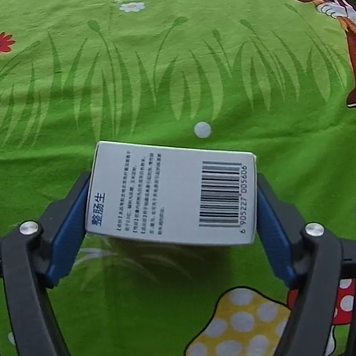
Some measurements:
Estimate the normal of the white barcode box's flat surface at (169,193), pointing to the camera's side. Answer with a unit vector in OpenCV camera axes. x=-0.04, y=-0.23, z=-0.97
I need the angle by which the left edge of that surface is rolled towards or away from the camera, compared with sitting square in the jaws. Away by 3°
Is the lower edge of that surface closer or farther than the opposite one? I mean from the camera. Closer
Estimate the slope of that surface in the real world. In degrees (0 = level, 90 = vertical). 4°
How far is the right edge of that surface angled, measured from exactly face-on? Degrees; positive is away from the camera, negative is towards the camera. -4
